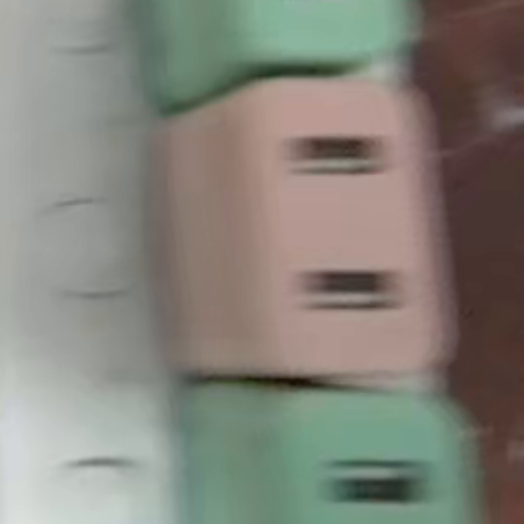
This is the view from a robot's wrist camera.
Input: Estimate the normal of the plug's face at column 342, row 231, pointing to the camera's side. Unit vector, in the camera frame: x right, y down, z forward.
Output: x=0.38, y=-0.06, z=-0.92
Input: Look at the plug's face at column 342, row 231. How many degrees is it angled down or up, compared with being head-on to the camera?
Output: Up by 6°
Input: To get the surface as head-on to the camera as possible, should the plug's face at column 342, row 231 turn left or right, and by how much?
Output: Turn it left by 25°
